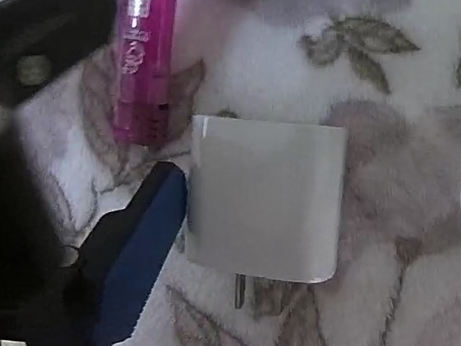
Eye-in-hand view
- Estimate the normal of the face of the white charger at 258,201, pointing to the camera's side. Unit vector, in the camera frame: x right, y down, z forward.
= [-0.28, 0.07, -0.96]
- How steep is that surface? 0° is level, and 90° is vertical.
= 3 deg
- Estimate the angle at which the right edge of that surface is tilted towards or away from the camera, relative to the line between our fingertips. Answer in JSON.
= {"direction": "towards", "degrees": 5}
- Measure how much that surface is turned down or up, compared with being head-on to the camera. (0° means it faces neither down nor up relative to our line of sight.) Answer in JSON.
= {"direction": "down", "degrees": 8}
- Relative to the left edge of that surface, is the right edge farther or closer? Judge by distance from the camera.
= closer
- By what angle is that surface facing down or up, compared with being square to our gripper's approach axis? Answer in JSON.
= {"direction": "up", "degrees": 26}
